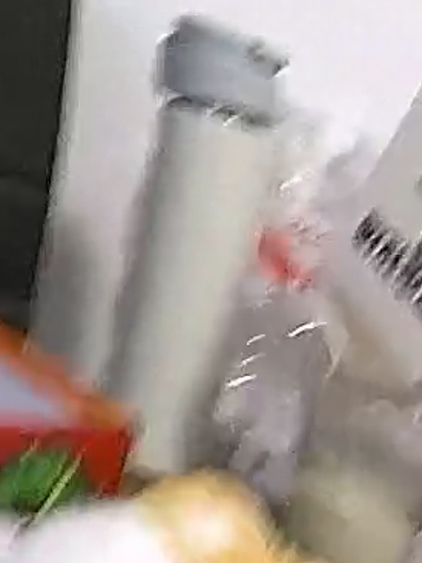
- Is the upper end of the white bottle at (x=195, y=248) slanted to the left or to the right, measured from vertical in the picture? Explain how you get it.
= Ends: upper (x=236, y=30); lower (x=135, y=464)
Result: Right.
